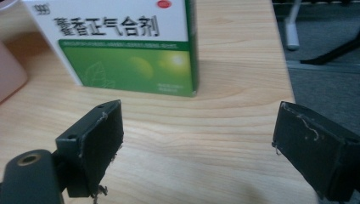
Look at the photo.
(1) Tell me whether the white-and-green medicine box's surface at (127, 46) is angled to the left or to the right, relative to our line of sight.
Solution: left
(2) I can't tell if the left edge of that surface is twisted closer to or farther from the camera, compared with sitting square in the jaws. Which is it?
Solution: farther
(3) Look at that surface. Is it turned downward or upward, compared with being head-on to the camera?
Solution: down
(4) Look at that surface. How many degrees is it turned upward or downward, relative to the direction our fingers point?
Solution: 26° down
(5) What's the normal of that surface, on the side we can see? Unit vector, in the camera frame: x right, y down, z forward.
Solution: [-0.23, 0.68, -0.70]
